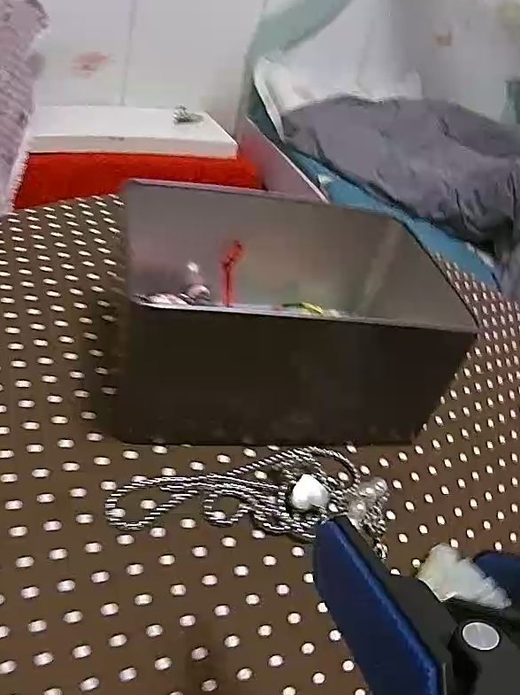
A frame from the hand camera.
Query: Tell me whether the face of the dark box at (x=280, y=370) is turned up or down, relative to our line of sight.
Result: down
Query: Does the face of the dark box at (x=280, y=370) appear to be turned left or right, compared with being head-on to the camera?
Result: right
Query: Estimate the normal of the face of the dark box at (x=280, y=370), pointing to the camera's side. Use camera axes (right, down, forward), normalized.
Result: x=0.21, y=0.66, z=-0.72
